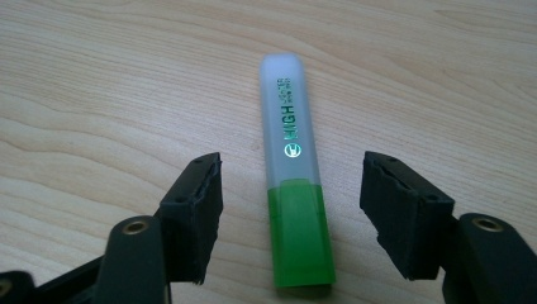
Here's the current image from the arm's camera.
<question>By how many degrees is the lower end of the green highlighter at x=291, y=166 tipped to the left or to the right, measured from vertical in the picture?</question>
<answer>6 degrees right</answer>
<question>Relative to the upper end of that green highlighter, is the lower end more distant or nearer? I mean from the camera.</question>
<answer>Nearer</answer>
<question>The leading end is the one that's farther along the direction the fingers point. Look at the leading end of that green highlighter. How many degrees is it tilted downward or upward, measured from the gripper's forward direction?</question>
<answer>47 degrees up</answer>
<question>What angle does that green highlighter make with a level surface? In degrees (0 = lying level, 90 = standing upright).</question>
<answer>2 degrees</answer>
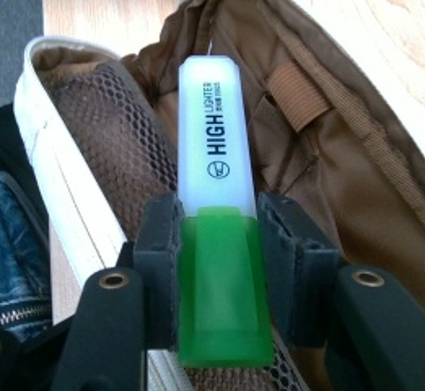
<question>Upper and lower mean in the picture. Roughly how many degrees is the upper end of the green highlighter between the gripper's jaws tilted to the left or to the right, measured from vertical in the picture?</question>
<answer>1 degree left</answer>
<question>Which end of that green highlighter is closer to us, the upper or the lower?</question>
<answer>Lower</answer>
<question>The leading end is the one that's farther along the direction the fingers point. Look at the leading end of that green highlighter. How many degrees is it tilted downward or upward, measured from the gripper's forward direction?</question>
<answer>40 degrees up</answer>
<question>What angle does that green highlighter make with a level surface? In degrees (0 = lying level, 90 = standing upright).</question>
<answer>15 degrees</answer>
